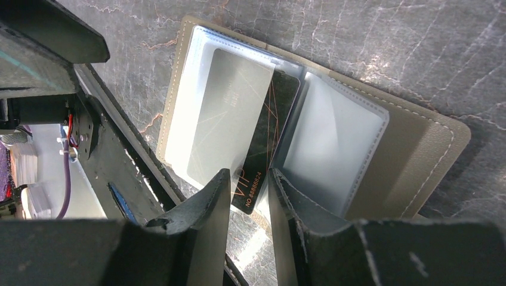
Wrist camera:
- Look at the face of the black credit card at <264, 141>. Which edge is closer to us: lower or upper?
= The upper edge.
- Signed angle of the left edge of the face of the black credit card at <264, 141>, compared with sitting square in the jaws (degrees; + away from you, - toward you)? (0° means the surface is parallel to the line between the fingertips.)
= 29
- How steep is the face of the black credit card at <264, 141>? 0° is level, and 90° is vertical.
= 12 degrees.
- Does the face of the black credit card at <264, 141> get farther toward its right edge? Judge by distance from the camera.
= No.
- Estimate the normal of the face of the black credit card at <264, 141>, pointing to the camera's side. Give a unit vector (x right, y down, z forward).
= (-0.49, 0.20, -0.85)
